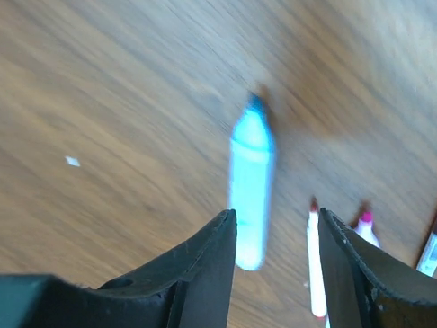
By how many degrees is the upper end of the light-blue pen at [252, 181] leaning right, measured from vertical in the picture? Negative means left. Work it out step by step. Ends: upper [253, 94]; lower [251, 270]
Result: 1
